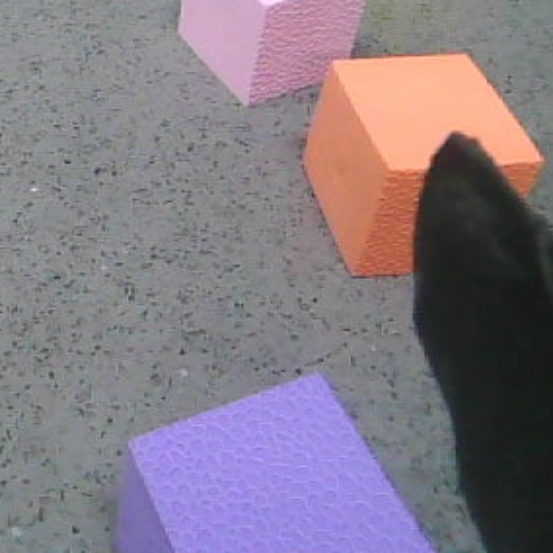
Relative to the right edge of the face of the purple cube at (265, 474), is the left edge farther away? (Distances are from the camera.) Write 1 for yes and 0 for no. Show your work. Normal (right, down, forward): (0.18, -0.62, -0.77)
Result: 0
